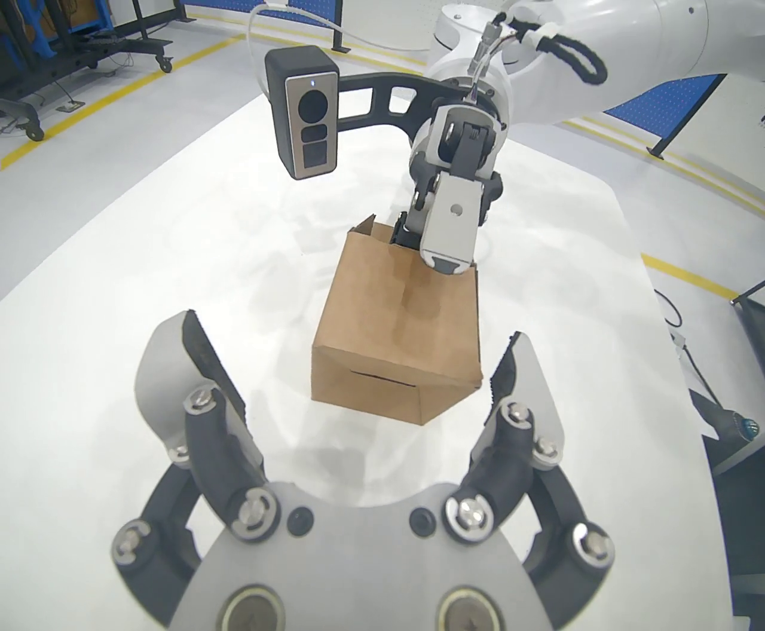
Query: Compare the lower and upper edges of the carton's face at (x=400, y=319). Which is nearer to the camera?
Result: Lower.
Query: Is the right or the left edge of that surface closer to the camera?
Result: Left.
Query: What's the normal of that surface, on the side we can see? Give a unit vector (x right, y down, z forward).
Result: (0.21, -0.53, -0.82)
